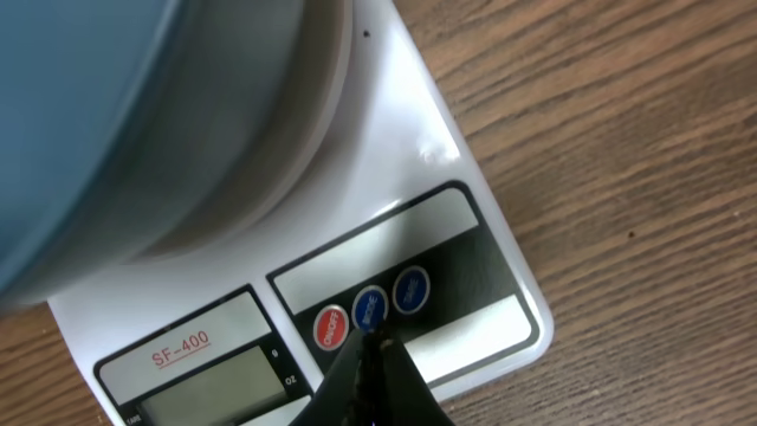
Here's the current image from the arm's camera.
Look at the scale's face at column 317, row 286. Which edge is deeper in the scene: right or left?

left

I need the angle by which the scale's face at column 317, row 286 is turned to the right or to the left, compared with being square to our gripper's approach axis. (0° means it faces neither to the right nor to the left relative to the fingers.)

6° left

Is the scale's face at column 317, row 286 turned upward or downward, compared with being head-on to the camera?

down

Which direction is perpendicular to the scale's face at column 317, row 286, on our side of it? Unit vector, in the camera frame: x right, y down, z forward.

[-0.11, 0.11, -0.99]

